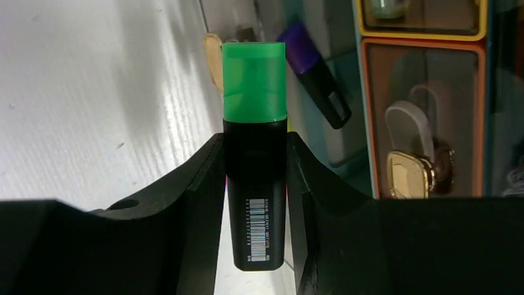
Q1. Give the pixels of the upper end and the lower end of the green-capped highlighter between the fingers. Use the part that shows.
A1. 255,42 and 259,269

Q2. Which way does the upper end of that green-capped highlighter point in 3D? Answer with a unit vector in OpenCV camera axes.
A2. [-0.01, -0.94, -0.35]

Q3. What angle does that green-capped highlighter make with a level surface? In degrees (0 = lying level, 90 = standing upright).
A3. 2 degrees

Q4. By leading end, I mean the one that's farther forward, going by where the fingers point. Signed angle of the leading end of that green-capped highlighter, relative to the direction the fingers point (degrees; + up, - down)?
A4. 51

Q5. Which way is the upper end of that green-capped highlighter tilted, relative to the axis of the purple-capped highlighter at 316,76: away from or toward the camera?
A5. away

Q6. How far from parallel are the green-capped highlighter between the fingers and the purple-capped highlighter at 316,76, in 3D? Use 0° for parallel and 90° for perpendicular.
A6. 36 degrees

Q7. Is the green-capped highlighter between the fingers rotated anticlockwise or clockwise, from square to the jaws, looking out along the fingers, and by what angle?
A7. 0 degrees

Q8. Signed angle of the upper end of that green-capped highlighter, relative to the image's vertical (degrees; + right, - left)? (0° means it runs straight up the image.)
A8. -1

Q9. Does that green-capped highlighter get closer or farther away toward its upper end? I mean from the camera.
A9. closer

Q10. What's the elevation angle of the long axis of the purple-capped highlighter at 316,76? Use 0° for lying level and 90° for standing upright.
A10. 0 degrees

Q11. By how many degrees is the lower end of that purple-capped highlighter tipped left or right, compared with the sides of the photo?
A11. 29 degrees right

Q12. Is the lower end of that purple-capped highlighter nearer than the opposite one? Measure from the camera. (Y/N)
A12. N

